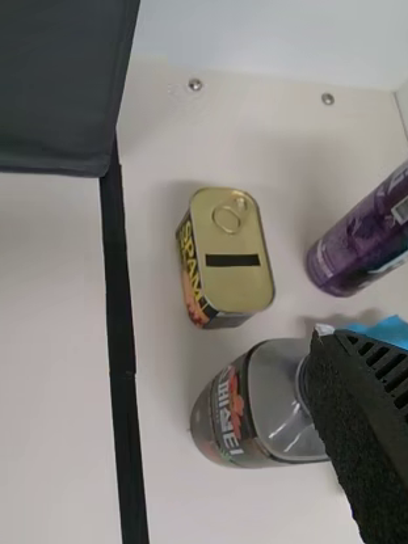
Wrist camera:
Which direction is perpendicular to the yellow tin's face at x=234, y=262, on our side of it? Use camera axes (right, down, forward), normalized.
[0.30, -0.43, -0.85]
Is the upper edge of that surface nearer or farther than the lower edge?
Farther.
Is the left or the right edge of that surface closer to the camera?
Left.
